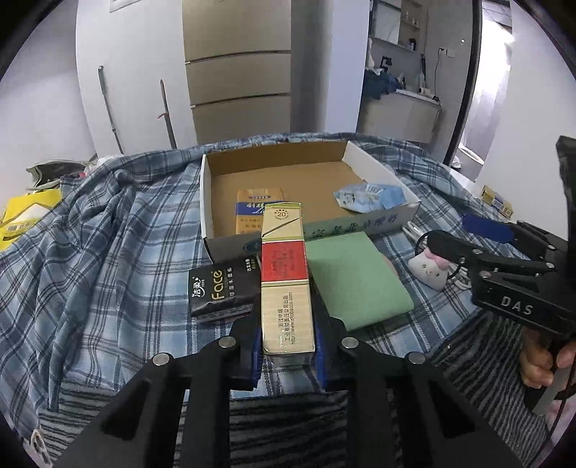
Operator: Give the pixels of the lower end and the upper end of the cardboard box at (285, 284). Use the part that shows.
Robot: (289, 364) and (280, 202)
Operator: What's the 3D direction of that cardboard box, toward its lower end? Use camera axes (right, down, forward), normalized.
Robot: (0.06, 0.76, -0.64)
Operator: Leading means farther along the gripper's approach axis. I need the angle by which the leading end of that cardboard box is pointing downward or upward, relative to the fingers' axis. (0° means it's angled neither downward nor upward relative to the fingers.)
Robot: 37 degrees up.
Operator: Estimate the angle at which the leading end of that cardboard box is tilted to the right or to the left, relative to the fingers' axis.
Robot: 4 degrees left.
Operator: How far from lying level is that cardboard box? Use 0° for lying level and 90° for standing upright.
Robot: 5 degrees.
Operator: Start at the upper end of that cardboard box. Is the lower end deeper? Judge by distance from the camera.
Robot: No.
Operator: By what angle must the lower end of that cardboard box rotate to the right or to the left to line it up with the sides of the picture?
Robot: Turn it 3 degrees left.
